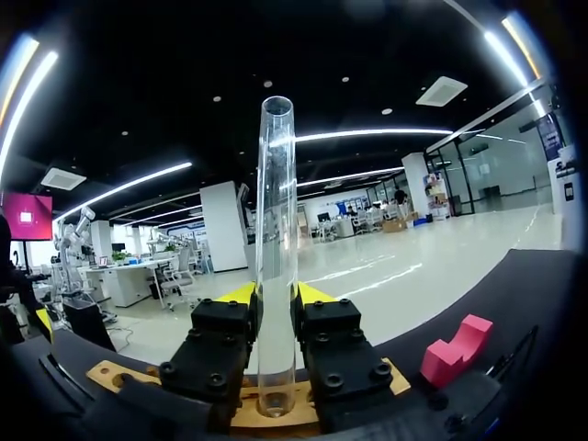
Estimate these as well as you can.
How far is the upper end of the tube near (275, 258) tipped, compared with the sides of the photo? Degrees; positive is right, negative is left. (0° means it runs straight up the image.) 1
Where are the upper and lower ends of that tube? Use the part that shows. (278, 96) and (275, 416)
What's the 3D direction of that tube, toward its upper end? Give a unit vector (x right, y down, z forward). (0.00, -0.99, 0.14)
